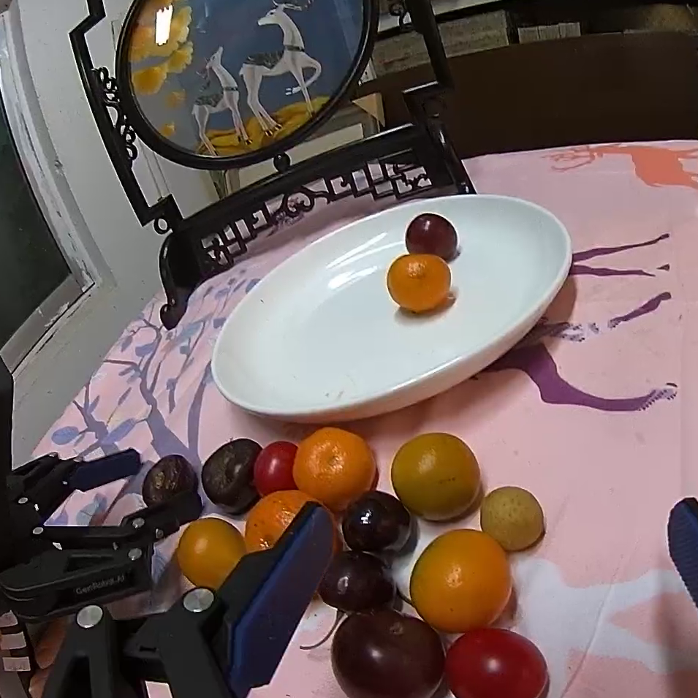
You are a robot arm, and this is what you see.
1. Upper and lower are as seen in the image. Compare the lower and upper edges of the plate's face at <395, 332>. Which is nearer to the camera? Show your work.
Normal (right, down, forward): (-0.40, -0.75, -0.52)
Result: Lower.
